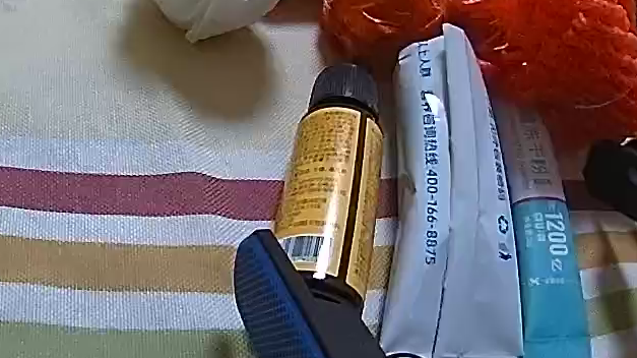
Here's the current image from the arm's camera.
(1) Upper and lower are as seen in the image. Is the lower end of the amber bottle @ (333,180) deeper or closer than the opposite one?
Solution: closer
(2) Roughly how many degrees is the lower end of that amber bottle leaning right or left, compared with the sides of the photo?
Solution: 8 degrees left
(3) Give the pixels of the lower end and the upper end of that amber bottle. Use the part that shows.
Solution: (315,293) and (346,65)
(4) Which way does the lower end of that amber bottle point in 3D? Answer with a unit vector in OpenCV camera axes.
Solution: x=-0.11, y=0.76, z=-0.64
